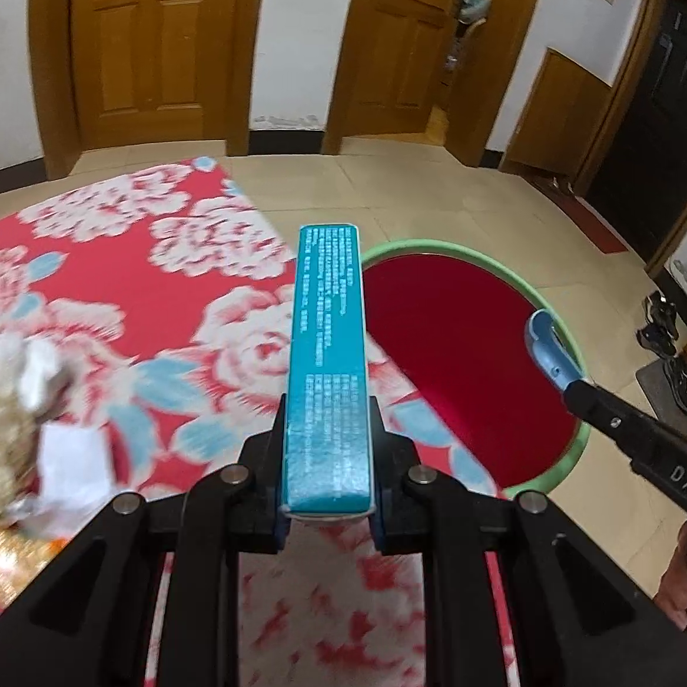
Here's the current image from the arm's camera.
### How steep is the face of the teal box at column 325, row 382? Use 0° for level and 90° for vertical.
11 degrees.

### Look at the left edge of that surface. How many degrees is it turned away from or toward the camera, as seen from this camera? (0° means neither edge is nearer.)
3 degrees away.

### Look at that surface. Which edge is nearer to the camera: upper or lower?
Lower.

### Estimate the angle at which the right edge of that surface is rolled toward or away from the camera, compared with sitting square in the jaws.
2 degrees toward.

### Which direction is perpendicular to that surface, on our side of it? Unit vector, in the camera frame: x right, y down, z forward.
(0.00, -0.53, -0.85)

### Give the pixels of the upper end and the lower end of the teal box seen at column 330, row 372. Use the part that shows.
column 332, row 224 and column 328, row 520

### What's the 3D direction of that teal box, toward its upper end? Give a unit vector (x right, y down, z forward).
(-0.01, -0.85, 0.53)

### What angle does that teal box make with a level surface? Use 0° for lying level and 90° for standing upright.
5 degrees.

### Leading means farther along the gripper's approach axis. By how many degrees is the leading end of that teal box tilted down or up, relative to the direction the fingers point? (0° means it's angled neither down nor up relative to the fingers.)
38 degrees up.

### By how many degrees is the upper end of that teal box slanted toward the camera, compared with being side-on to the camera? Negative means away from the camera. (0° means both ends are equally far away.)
-33

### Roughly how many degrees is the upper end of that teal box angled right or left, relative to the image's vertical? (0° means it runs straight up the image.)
1 degree right.

